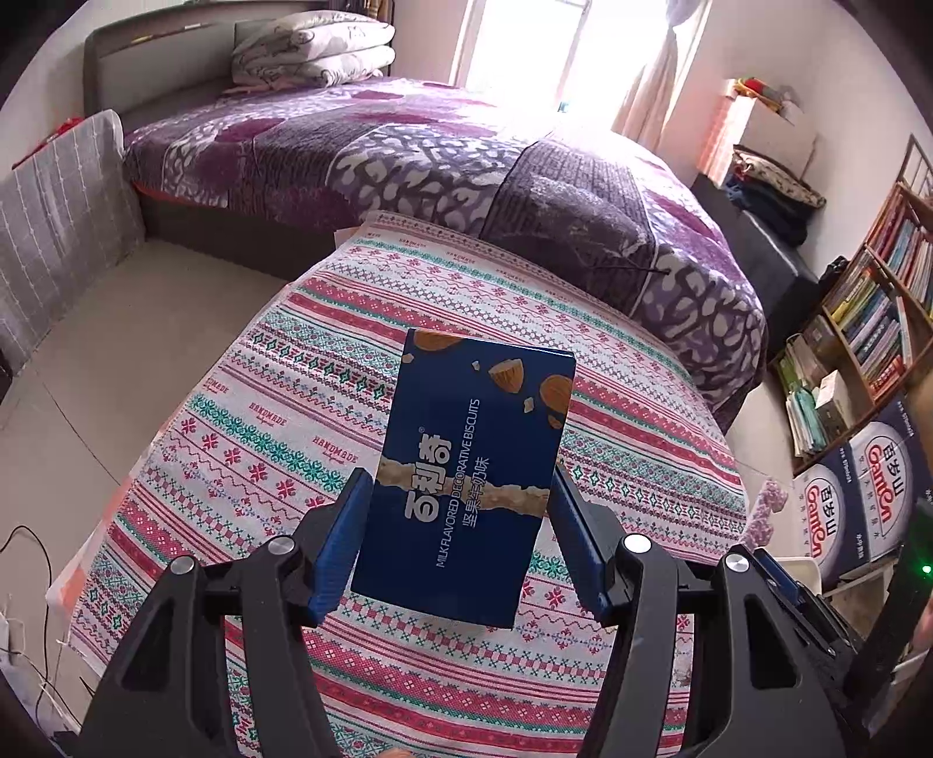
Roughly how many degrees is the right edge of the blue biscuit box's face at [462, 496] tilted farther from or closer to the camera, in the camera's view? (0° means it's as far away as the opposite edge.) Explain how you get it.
Normal (right, down, forward): [-0.02, -0.17, -0.99]
Result: Closer by 2 deg.
